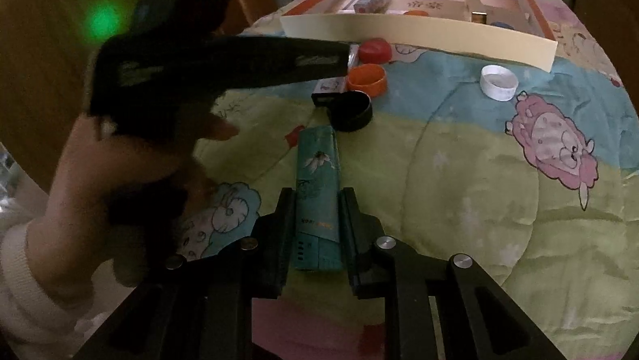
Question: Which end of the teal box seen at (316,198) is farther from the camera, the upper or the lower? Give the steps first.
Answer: Ends: upper (315,125); lower (318,270)
Axis, lower to upper (right, down, forward): [-0.02, -0.83, 0.56]
Result: upper

